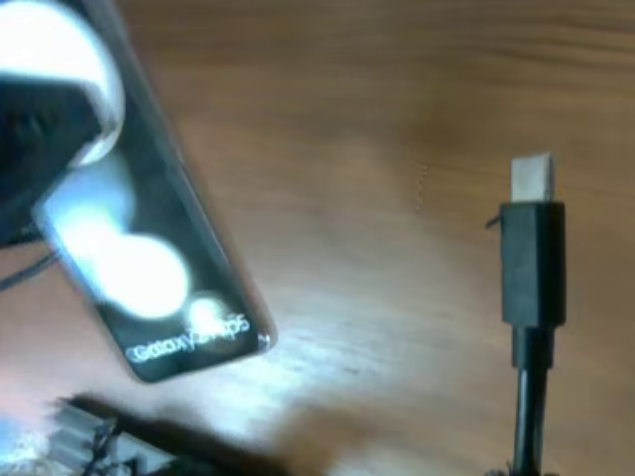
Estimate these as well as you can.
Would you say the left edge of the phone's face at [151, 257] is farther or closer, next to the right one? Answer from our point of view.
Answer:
Farther
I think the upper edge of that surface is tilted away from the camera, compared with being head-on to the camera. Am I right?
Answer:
No
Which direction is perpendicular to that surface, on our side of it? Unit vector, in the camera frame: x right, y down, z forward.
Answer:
[-0.41, 0.21, -0.89]
